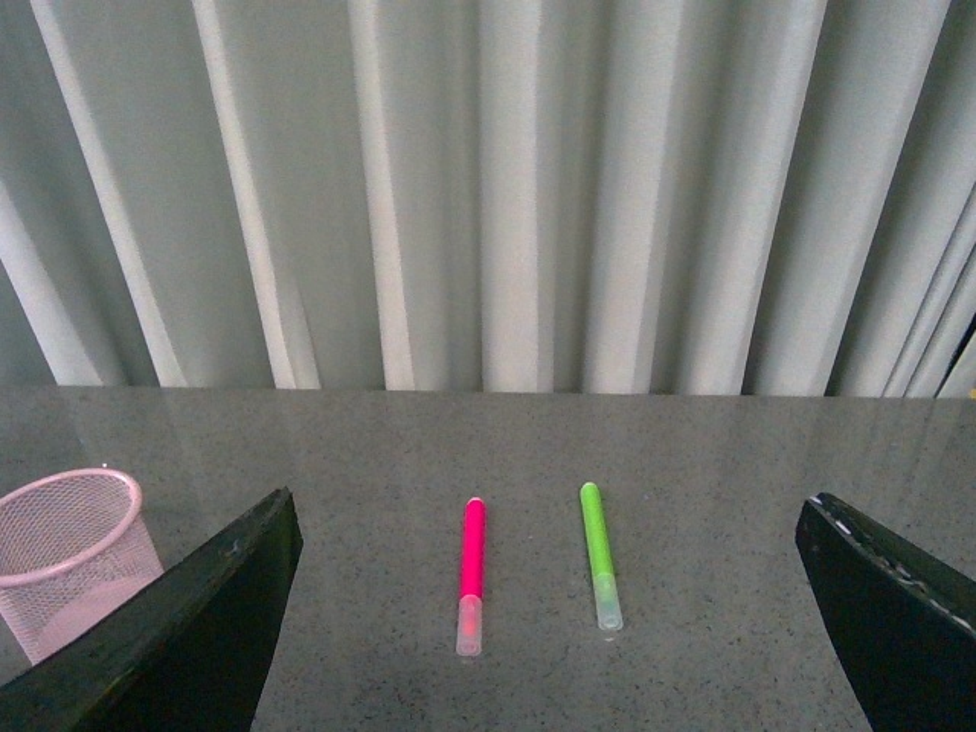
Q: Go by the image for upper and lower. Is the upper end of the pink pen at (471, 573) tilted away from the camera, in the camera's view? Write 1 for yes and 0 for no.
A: 1
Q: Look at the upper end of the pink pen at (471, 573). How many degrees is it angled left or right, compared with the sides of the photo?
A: right by 2°
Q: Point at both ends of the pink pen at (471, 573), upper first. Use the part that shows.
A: (474, 497) and (468, 655)
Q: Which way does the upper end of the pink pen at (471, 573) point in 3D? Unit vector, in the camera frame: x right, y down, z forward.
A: [0.01, -0.50, 0.87]
